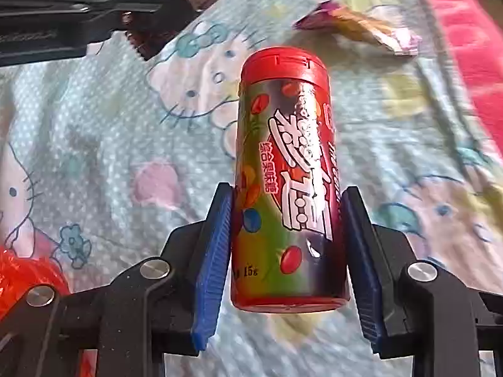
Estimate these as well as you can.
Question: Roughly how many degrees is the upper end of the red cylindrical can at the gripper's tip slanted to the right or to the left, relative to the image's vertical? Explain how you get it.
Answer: Ends: upper (288, 46); lower (289, 312)
Result: 0 degrees.

